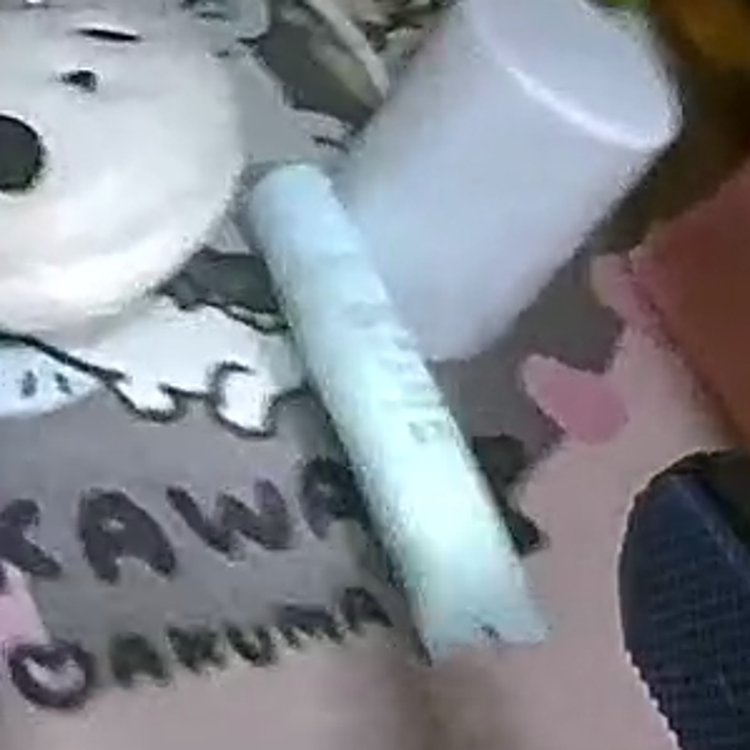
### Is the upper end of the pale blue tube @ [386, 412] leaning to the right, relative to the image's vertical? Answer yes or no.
no

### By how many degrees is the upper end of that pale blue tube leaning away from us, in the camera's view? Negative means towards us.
19

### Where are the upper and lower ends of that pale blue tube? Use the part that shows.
[267, 167] and [499, 657]

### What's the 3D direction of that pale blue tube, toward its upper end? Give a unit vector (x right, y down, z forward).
[-0.41, -0.84, 0.34]

